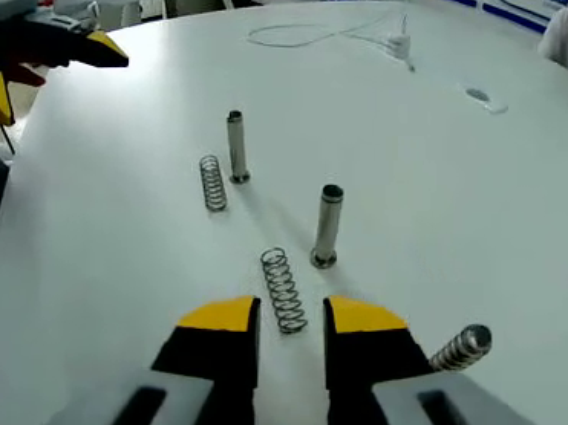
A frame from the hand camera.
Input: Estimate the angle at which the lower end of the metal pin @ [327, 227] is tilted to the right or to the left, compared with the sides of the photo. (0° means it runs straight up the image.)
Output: 8° left
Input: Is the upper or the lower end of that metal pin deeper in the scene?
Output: lower
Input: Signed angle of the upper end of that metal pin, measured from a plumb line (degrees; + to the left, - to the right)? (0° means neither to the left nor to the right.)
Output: 1
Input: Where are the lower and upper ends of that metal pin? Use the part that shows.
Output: [322, 268] and [333, 185]
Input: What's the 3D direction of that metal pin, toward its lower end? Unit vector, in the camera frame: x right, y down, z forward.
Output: [0.01, 0.68, 0.73]
